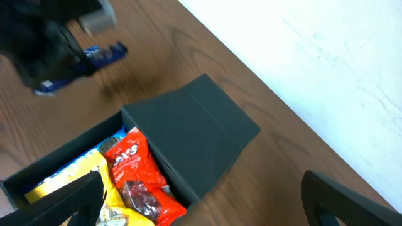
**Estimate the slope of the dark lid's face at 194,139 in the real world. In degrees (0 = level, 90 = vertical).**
26°

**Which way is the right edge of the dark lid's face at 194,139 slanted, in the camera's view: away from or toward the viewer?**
away from the viewer

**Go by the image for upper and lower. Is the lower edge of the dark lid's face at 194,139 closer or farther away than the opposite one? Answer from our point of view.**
closer

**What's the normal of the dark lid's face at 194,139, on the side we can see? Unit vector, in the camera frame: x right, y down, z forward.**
(0.53, -0.63, -0.57)

